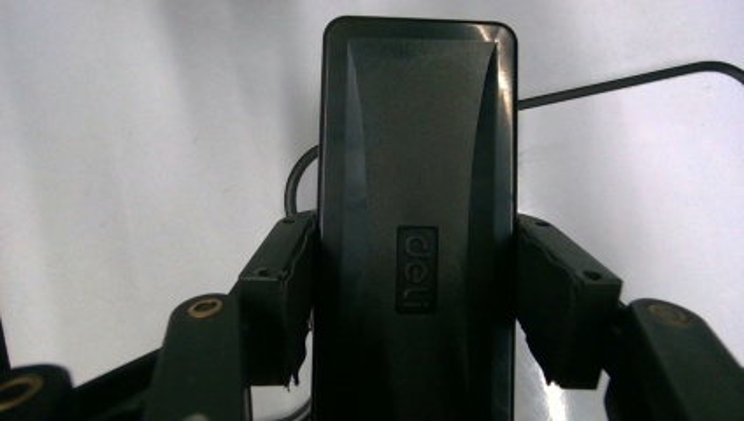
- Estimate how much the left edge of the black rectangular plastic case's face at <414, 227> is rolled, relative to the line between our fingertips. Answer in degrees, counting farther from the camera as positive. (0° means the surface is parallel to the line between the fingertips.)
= 2
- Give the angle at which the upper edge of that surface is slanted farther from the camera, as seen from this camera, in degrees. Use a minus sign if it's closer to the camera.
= 1
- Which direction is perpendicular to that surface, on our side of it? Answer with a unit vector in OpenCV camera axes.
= (-0.03, -0.06, -1.00)
